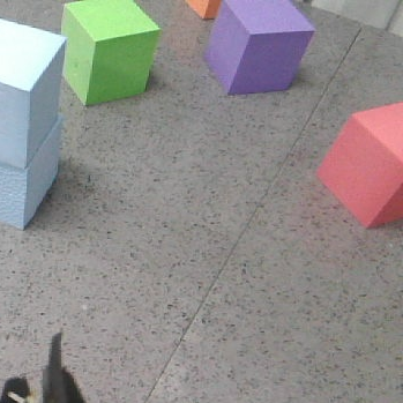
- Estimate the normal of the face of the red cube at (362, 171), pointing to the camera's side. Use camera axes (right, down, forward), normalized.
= x=-0.83, y=0.20, z=-0.52
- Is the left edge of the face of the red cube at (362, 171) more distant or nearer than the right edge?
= More distant.
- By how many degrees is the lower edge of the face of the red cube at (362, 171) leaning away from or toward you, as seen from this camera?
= Away from me by 13°.
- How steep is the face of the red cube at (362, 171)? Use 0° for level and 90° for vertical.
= 89°.
